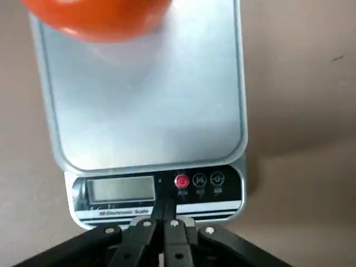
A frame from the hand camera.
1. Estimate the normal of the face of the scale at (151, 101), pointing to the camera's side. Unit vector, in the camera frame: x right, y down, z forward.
x=0.01, y=0.09, z=-1.00
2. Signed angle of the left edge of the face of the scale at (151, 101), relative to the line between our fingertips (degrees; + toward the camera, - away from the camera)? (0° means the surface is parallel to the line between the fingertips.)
2
